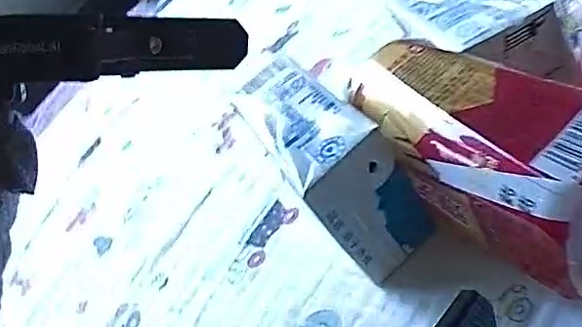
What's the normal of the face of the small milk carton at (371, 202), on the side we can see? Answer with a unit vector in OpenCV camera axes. [0.34, 0.39, -0.85]
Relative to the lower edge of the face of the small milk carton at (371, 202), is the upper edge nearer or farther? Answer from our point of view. Nearer.
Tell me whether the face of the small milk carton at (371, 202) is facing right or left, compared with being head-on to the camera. Right.
